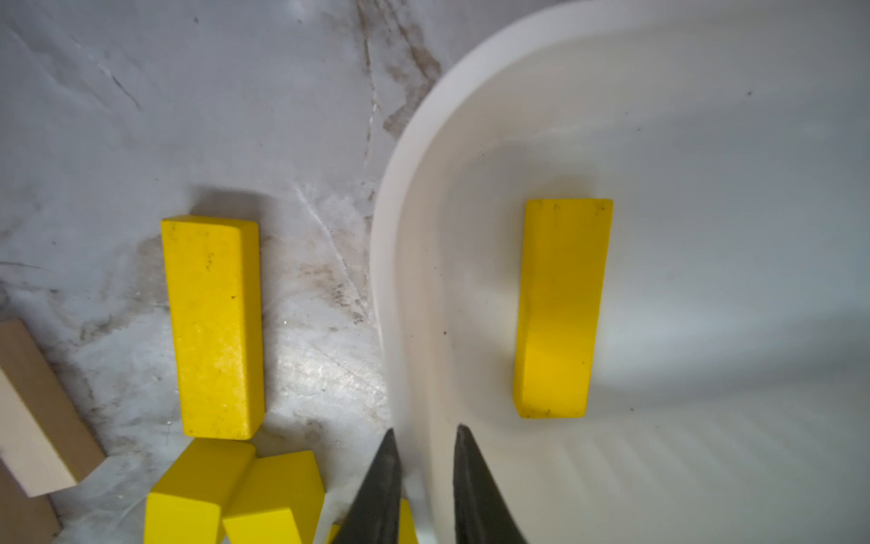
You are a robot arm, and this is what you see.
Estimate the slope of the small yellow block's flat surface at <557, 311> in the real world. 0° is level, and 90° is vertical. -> 3 deg
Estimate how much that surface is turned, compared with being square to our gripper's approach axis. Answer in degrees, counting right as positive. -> -1
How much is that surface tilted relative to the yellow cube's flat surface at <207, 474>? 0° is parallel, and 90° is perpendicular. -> 86 deg
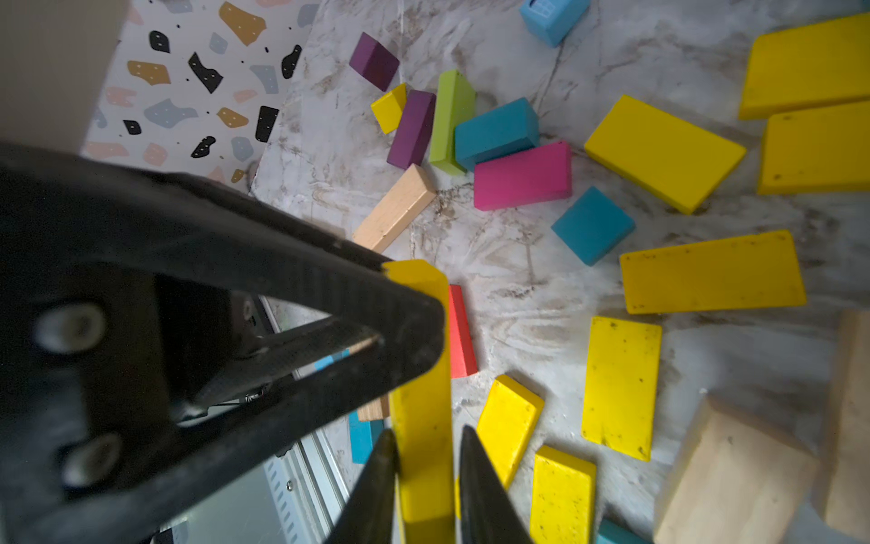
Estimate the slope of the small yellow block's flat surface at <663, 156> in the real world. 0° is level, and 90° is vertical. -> 1 deg
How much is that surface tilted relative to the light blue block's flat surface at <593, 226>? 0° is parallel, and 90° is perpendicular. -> 1 deg
